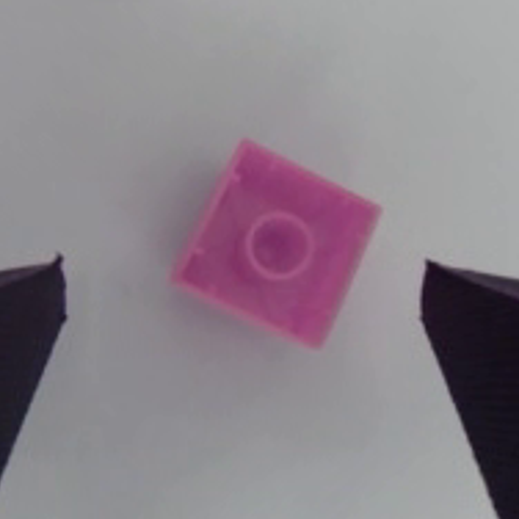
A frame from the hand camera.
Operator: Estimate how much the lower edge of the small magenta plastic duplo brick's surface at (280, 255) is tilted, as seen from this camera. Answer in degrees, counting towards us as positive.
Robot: 8
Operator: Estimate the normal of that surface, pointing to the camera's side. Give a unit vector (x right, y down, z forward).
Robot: [0.06, -0.14, -0.99]
